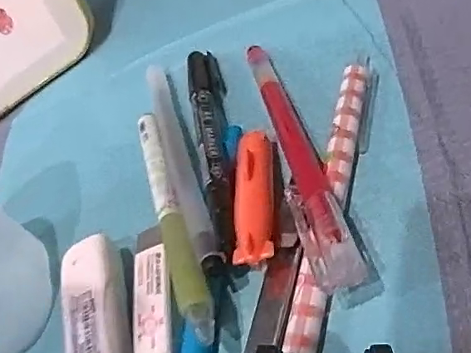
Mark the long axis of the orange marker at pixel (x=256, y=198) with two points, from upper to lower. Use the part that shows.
(x=257, y=129) and (x=255, y=267)

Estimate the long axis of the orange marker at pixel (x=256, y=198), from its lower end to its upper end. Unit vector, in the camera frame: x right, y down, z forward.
[0.04, -0.68, 0.73]

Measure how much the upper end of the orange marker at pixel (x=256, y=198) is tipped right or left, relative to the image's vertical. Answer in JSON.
{"direction": "right", "degrees": 1}

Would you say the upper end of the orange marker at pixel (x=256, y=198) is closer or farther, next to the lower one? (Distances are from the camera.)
farther

